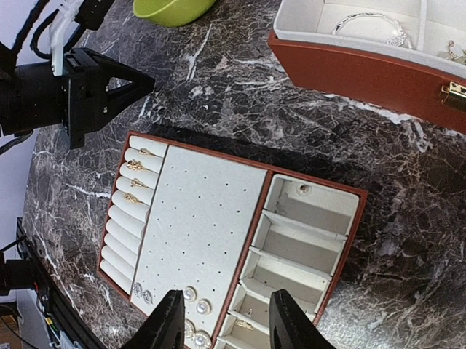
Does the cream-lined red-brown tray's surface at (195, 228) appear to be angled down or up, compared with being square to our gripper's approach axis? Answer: Up
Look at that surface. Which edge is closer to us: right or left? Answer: The right edge
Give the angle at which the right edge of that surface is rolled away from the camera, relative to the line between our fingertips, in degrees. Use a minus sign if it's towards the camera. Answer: -30
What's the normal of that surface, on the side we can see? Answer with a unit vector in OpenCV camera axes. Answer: x=-0.48, y=-0.15, z=-0.86
